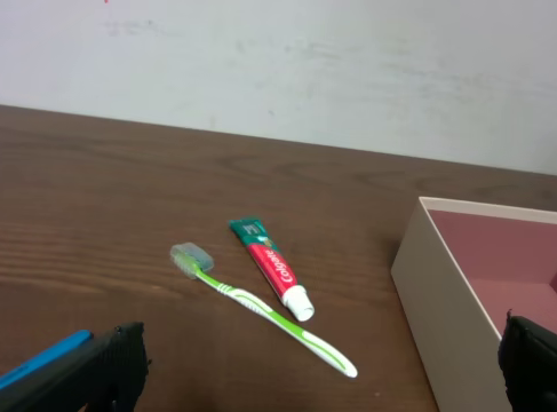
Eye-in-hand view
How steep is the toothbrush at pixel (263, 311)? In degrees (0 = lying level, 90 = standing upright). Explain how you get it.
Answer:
Ends: right (358, 371); left (169, 250)
Axis, left to right (right, down, forward): [0.80, 0.41, -0.44]
Up: [0.12, -0.83, -0.55]
Result: 0°
